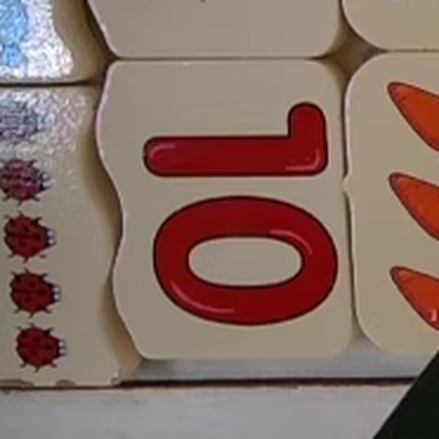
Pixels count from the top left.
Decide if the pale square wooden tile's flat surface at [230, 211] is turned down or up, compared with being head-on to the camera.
down

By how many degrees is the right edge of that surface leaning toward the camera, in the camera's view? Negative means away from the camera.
23

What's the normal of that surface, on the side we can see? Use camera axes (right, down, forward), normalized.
x=-0.39, y=0.25, z=-0.89

